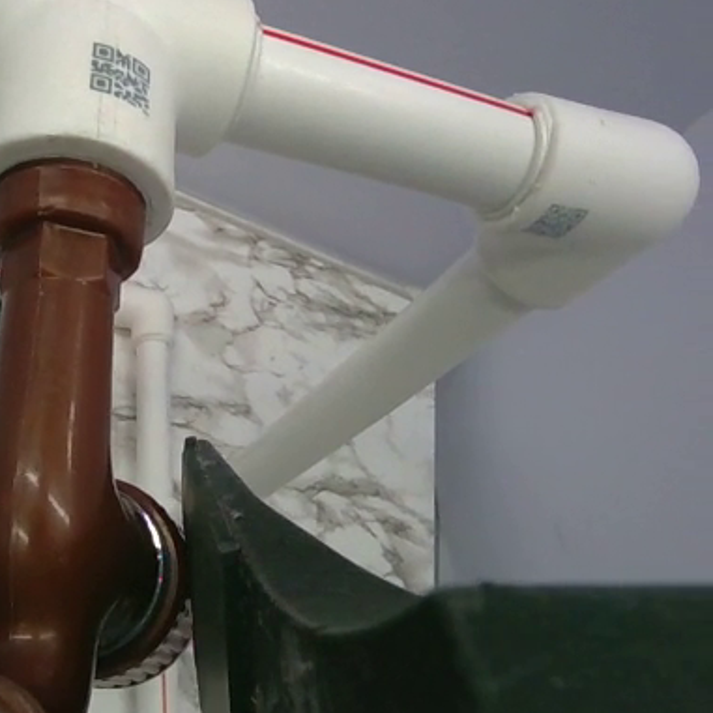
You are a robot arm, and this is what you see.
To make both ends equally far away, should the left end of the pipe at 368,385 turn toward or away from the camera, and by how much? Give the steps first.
Ends: left 245,482; right 502,278
Axis, right to left (right, down, forward): x=-0.50, y=0.46, z=0.73
Result: Turn it toward the camera by 51°.

